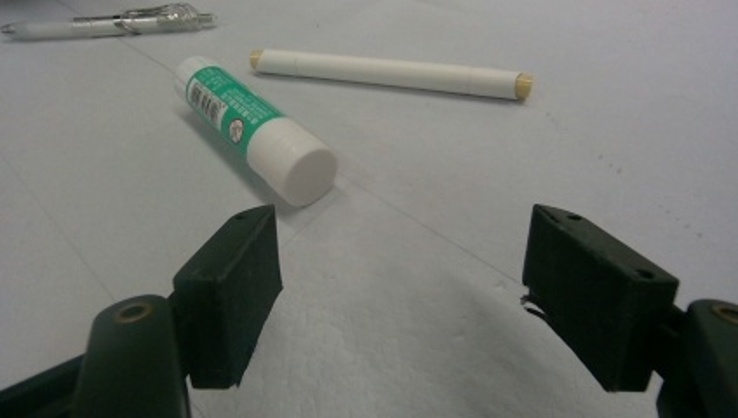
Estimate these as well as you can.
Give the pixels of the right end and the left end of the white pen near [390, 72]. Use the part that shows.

[531, 87] and [251, 59]

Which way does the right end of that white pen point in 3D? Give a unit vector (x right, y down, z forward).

[0.96, 0.17, -0.21]

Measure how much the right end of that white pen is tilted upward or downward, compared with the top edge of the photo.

Down by 6°

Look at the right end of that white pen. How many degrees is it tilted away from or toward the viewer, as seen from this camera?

Toward by 13°

